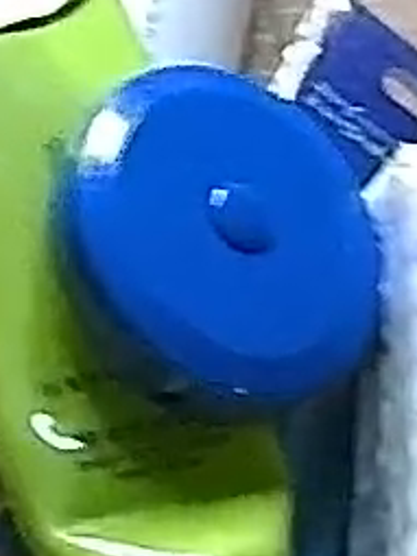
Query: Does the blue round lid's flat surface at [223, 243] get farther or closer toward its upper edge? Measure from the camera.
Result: farther
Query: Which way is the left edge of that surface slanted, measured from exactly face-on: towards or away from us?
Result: towards
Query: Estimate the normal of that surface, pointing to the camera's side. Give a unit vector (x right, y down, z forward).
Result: (0.44, -0.43, -0.79)
